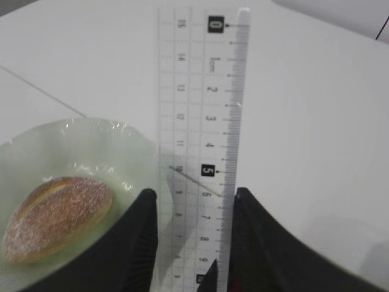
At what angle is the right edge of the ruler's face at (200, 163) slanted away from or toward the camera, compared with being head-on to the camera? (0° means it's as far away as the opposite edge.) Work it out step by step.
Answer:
Normal (right, down, forward): [-0.17, 0.31, -0.93]
Result: 10° toward the camera
